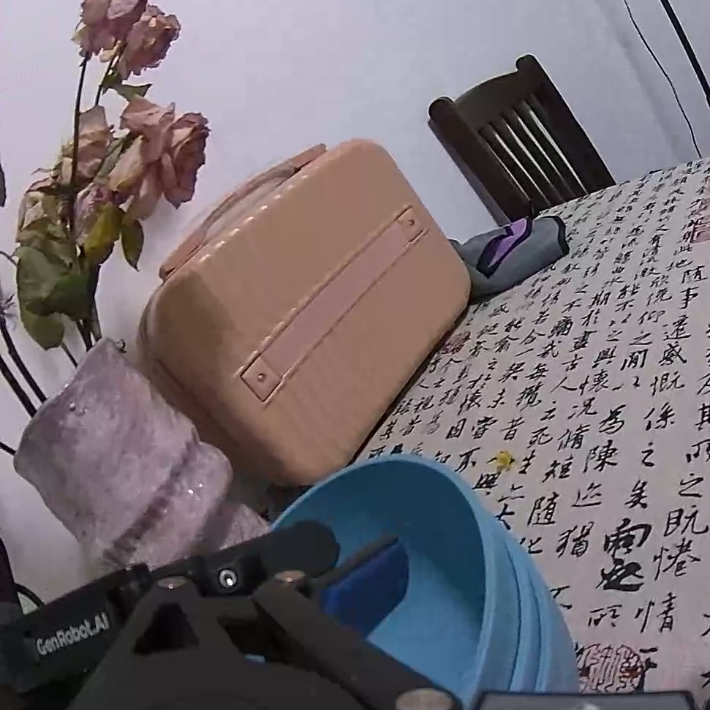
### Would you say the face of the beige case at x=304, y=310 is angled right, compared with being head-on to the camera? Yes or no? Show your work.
Normal (right, down, forward): (0.52, -0.15, -0.84)
Result: Yes

